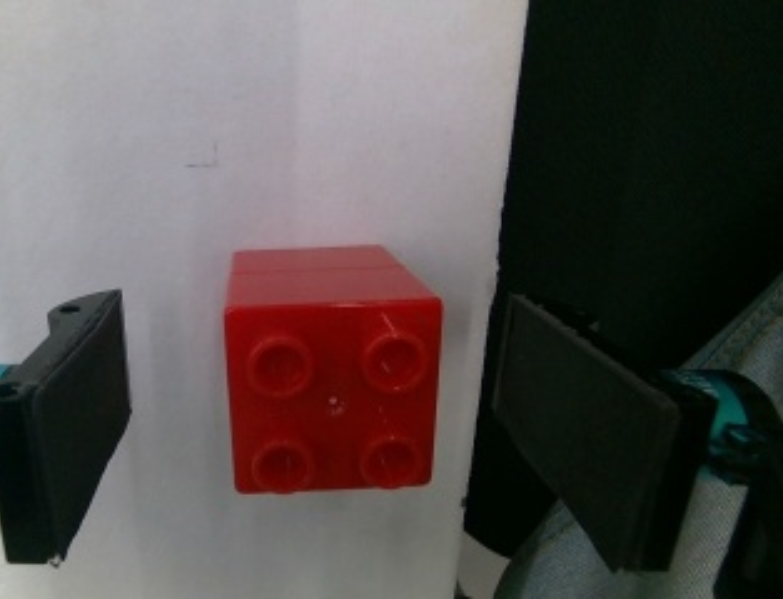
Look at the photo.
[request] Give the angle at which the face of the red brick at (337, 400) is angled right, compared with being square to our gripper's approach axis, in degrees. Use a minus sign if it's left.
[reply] 0
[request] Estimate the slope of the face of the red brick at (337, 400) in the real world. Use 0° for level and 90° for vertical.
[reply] 3 degrees.
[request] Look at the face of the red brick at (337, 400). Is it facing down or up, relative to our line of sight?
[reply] Down.
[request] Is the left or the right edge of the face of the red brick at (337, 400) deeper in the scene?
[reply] Right.
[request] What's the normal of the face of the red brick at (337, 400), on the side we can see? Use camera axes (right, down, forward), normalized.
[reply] (0.23, 0.23, -0.95)
